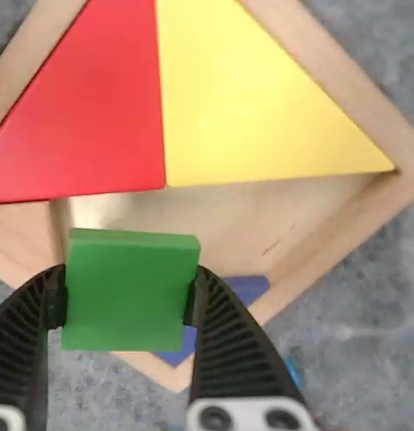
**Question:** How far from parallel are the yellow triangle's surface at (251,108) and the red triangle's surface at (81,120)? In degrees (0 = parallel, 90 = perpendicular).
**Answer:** 1 degree.

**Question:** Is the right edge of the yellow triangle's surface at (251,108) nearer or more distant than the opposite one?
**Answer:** More distant.

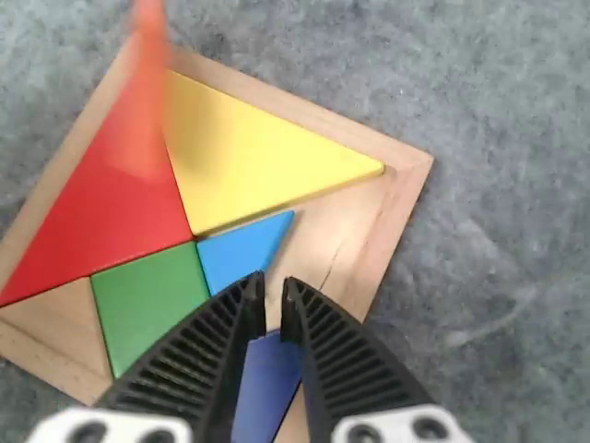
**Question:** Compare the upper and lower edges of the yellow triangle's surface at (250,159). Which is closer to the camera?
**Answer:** The lower edge.

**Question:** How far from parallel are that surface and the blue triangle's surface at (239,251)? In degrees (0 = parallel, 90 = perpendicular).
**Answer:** 2 degrees.

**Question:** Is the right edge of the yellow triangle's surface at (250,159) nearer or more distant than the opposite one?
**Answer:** Nearer.

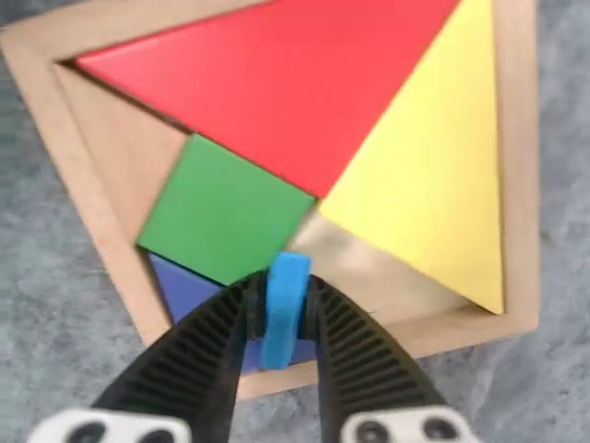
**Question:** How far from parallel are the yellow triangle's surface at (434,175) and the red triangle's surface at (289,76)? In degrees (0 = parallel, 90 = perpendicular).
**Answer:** 1 degree.

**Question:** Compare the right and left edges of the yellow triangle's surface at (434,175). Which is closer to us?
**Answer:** The left edge.

